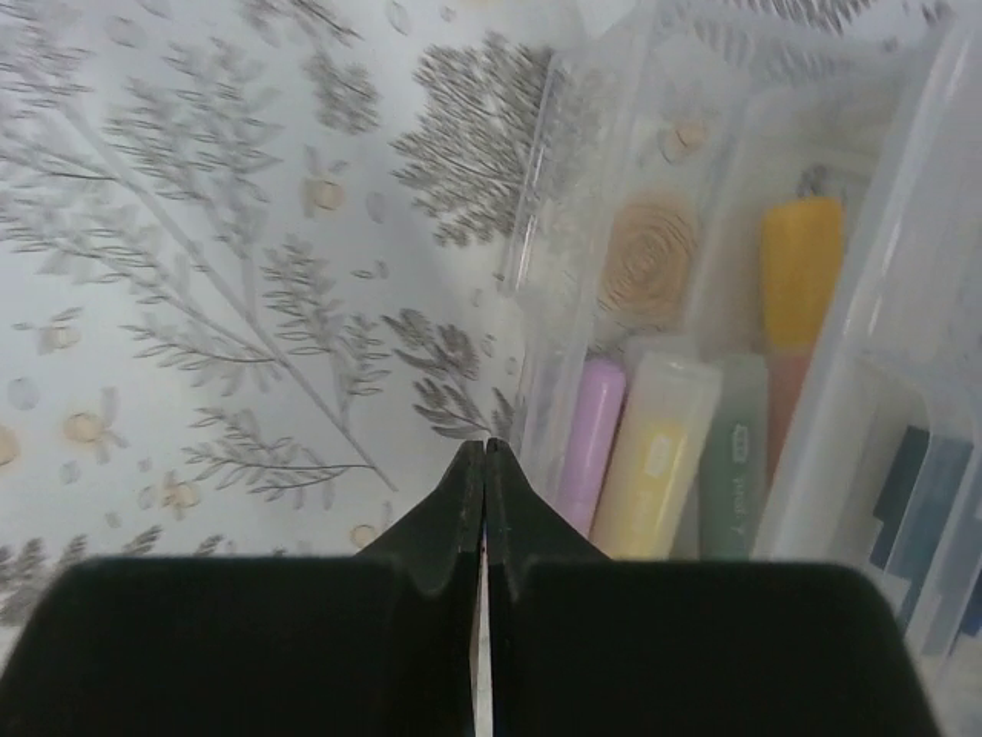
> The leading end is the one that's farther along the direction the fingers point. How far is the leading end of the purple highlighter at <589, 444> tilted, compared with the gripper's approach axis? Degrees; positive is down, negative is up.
-45
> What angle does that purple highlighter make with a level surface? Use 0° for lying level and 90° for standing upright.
6 degrees
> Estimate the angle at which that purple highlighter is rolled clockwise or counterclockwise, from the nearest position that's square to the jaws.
17 degrees clockwise
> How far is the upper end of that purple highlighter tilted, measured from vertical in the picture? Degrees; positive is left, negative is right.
-13
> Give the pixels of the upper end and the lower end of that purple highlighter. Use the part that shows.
<608, 359> and <569, 531>
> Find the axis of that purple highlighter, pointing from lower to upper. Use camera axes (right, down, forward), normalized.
(0.21, -0.98, -0.07)
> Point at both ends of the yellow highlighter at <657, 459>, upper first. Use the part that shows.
<684, 358> and <629, 562>
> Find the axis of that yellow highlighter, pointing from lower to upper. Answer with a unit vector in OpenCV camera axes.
(0.21, -0.97, -0.15)
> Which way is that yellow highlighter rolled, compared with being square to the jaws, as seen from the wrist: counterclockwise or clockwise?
clockwise
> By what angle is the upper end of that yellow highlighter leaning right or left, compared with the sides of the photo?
15 degrees right
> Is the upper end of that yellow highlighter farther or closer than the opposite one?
closer
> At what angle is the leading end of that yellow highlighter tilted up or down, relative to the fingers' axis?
50 degrees up
